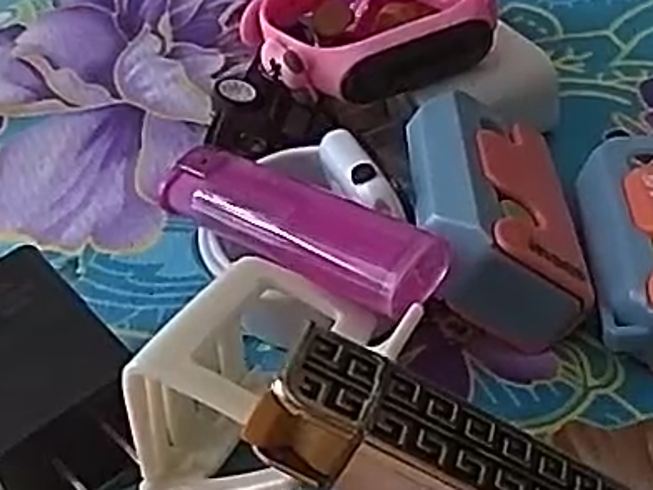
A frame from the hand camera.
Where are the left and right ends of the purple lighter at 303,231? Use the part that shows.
169,169 and 437,294
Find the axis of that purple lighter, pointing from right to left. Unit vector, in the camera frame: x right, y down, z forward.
[-0.69, -0.33, 0.65]
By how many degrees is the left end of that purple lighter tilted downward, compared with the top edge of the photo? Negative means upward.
-25
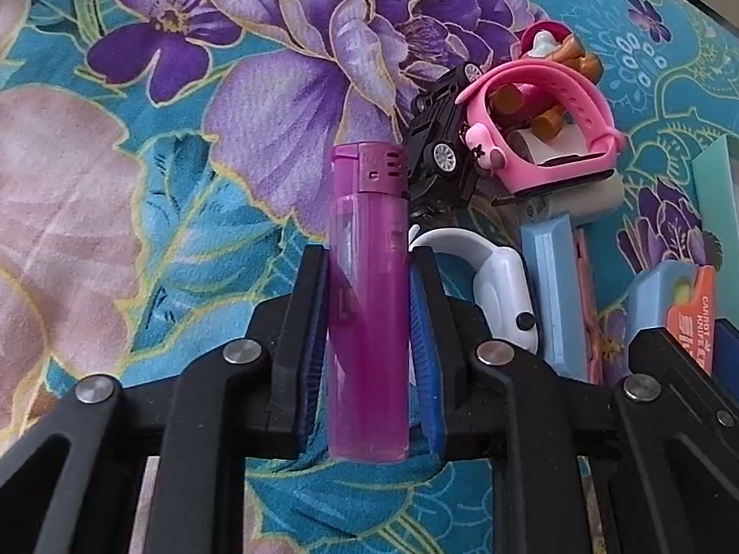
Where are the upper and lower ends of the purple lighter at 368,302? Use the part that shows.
369,141 and 367,462
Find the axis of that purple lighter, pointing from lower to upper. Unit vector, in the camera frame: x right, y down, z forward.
[0.00, -1.00, 0.08]
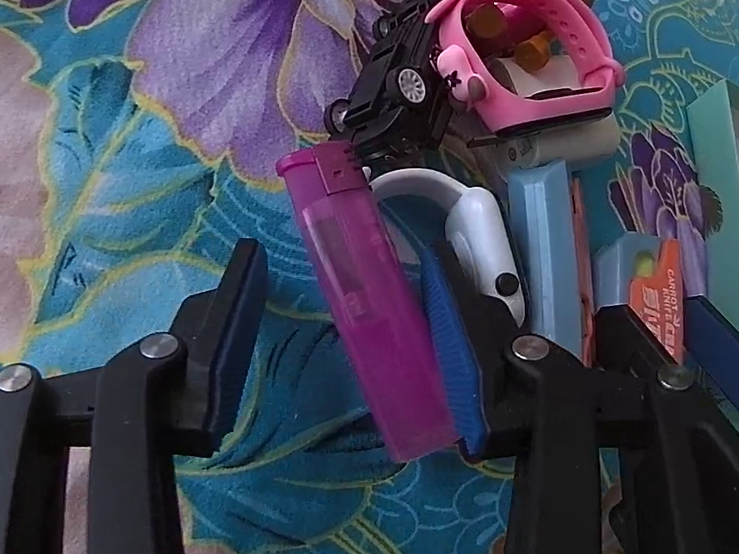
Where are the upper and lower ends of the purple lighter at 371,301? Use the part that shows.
314,144 and 430,455
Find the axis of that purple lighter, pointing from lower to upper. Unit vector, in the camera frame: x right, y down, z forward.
[-0.35, -0.93, 0.10]
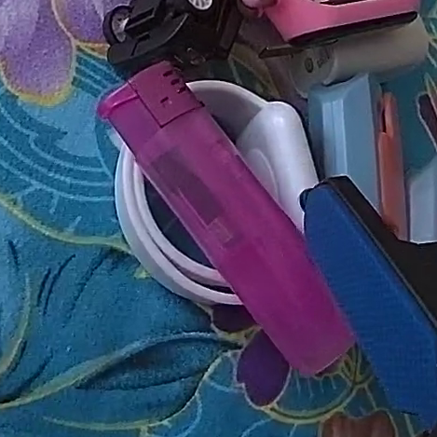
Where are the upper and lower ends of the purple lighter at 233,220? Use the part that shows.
131,77 and 333,362
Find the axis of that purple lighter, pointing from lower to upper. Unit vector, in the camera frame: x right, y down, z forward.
[-0.58, -0.82, -0.05]
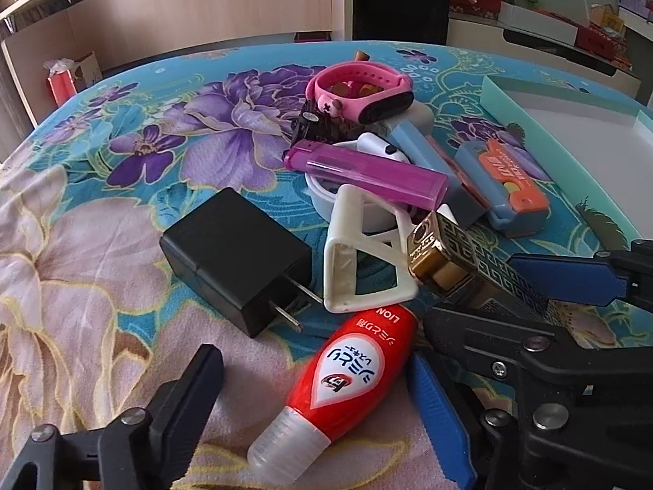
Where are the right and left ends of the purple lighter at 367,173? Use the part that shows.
446,199 and 286,150
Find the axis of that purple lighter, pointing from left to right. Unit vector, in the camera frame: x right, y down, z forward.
[0.84, 0.35, -0.42]
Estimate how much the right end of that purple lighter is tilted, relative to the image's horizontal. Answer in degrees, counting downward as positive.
17
